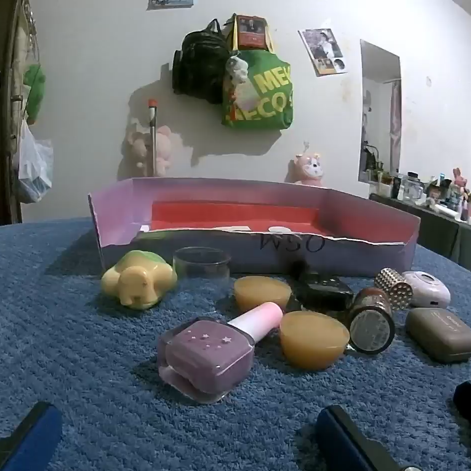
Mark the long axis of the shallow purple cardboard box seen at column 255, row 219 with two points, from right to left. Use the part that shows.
column 417, row 248 and column 88, row 211
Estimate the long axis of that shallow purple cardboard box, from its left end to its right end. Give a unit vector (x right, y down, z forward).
(0.98, 0.10, -0.19)
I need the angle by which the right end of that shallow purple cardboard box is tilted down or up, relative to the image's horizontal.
down by 6 degrees
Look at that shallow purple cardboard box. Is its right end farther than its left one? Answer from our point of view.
no
